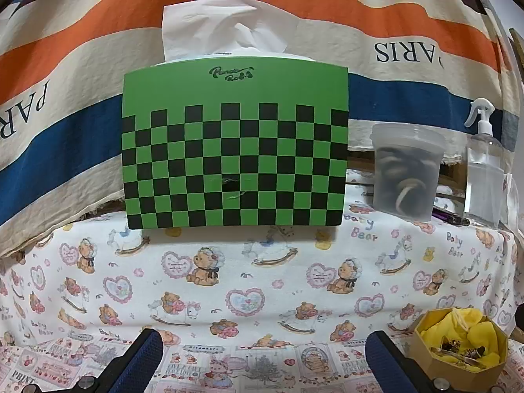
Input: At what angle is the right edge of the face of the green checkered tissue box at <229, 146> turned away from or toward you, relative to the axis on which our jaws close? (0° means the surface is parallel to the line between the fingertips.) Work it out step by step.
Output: Normal (right, down, forward): (0.06, 0.17, -0.98)
Line between the fingertips: (1.00, 0.01, 0.01)
Result: away from me by 3 degrees
